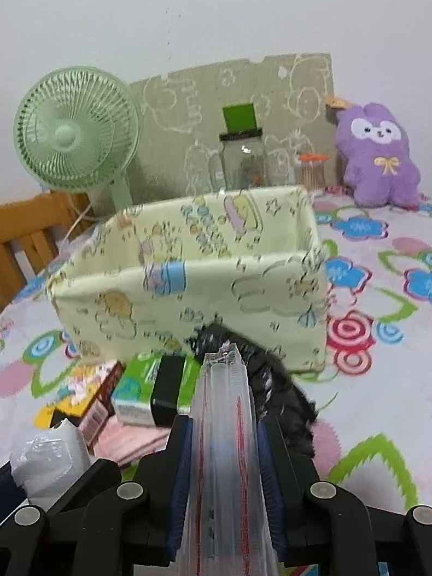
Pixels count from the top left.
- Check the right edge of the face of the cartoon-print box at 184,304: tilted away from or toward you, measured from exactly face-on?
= toward me
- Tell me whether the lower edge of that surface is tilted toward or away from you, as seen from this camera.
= away from me
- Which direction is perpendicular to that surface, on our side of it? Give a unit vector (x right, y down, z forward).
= (-0.13, 0.54, -0.83)
